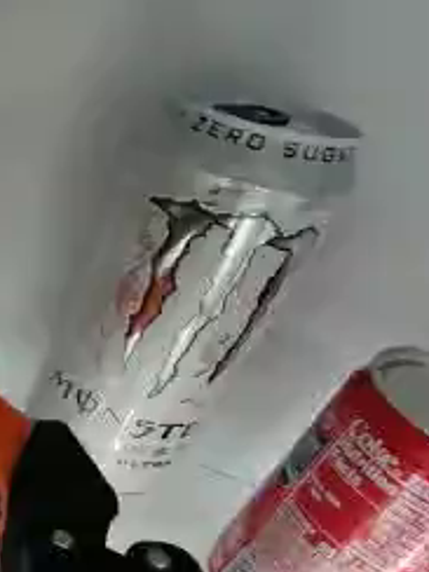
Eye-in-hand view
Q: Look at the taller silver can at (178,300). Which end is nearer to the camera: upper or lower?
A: The upper end
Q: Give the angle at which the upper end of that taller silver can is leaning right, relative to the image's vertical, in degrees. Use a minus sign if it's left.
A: 30
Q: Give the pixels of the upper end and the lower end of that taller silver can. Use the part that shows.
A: (289,103) and (81,468)
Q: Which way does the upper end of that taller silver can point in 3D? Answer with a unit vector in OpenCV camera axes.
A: x=0.42, y=-0.83, z=-0.38
